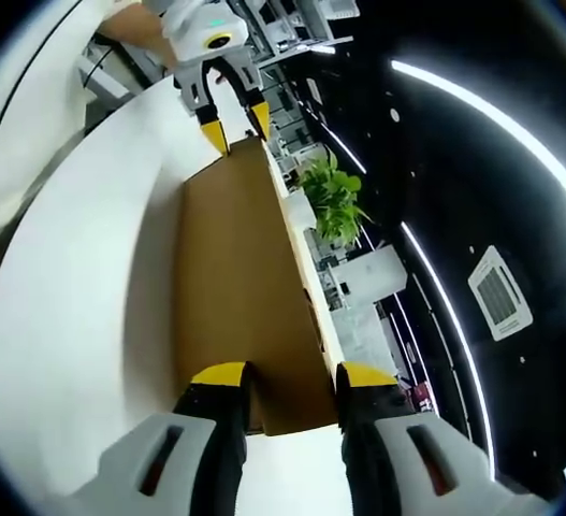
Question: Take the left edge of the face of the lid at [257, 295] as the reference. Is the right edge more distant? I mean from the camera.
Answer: No.

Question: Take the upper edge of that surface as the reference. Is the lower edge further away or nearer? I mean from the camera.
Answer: Nearer.

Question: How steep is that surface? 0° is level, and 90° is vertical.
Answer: 88°.

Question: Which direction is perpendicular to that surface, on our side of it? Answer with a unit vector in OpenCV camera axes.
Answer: x=-0.43, y=-0.45, z=-0.79

